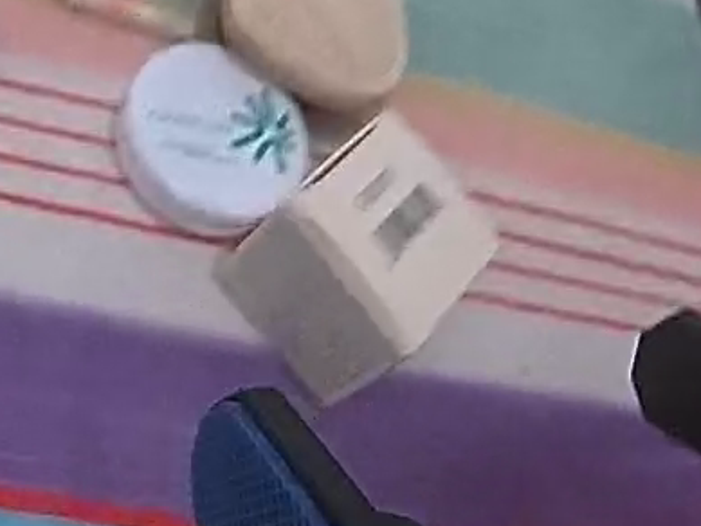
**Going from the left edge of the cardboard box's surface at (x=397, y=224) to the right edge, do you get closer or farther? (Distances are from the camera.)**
farther

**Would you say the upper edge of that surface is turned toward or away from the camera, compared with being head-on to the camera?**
away from the camera

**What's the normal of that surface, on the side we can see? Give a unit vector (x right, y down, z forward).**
x=0.53, y=-0.39, z=-0.75

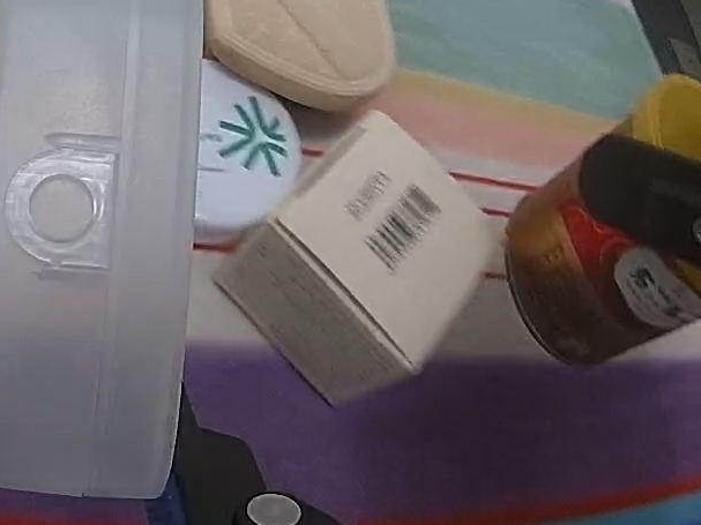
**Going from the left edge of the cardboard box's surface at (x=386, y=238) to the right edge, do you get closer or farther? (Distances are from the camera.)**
farther

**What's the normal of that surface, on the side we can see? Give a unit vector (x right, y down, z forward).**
x=0.47, y=-0.34, z=-0.82

